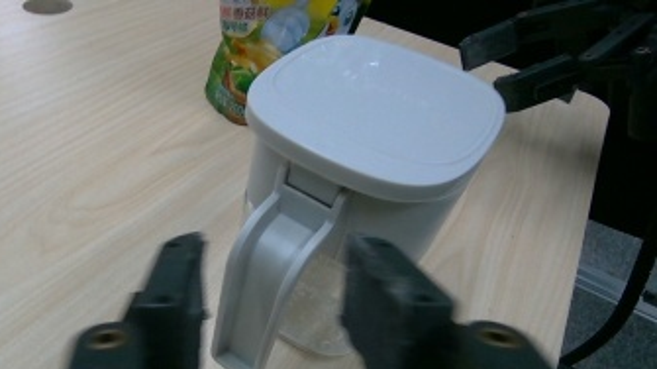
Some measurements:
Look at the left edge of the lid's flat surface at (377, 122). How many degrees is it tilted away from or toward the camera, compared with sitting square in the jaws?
6° toward the camera

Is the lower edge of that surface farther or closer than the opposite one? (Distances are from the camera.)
closer

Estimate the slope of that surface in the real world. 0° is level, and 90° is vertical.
1°

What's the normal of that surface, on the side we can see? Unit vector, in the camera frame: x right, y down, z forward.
x=0.24, y=-0.74, z=-0.63

